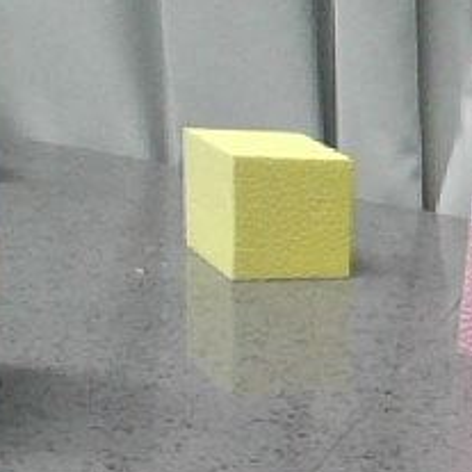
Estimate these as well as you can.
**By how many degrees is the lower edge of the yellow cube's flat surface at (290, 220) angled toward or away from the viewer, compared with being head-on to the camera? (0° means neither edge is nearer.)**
15° away

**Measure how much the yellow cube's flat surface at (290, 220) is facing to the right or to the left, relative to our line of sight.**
22° right

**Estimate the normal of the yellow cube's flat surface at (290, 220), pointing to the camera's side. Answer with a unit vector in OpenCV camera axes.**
[0.33, 0.25, -0.91]

